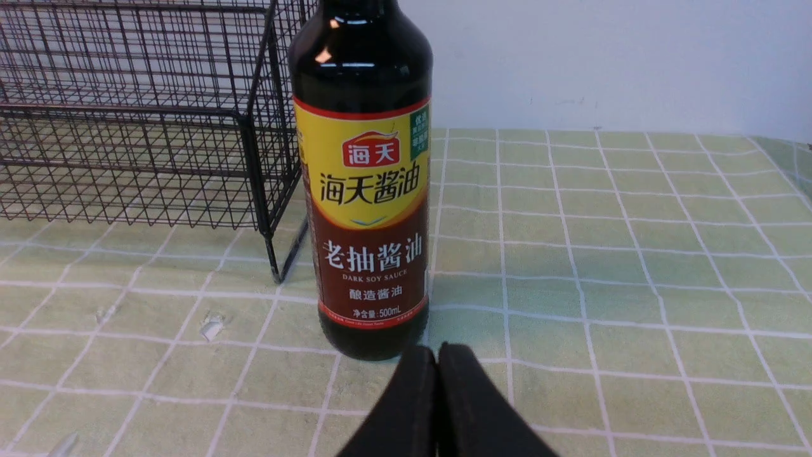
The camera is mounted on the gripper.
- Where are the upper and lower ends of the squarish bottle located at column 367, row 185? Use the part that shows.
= column 358, row 0 and column 375, row 359
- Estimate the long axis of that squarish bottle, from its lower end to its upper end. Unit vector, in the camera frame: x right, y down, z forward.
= [0.01, -0.77, -0.63]
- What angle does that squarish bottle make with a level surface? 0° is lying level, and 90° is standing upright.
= 86°
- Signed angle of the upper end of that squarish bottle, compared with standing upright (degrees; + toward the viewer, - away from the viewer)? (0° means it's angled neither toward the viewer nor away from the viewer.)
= 4
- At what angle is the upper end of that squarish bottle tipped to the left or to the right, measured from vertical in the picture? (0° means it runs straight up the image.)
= 3° left
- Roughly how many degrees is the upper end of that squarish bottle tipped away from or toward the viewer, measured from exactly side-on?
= 39° toward
